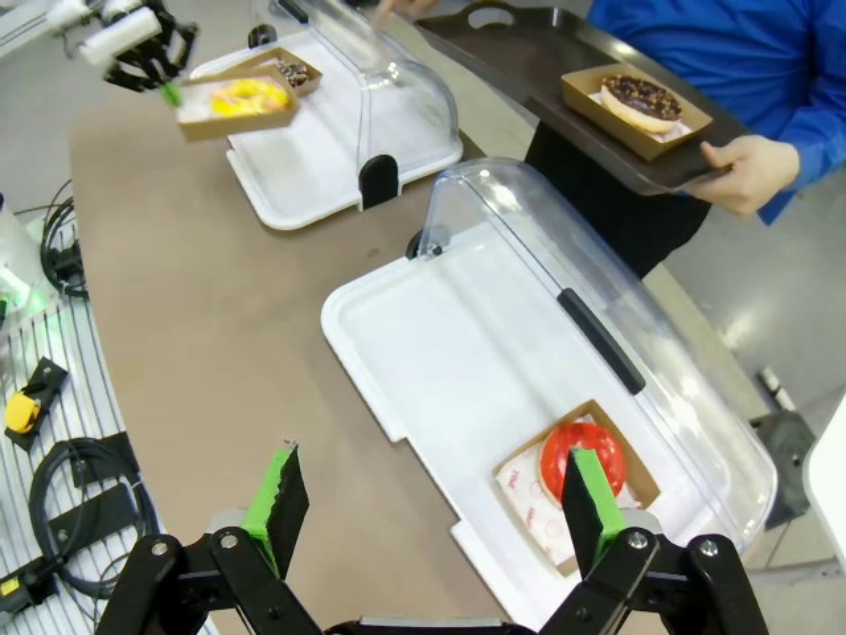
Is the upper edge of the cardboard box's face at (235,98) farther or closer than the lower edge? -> Farther
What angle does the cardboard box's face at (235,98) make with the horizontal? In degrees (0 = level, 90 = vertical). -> 6°
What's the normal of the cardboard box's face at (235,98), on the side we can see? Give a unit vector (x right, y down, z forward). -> [0.14, -0.52, -0.84]
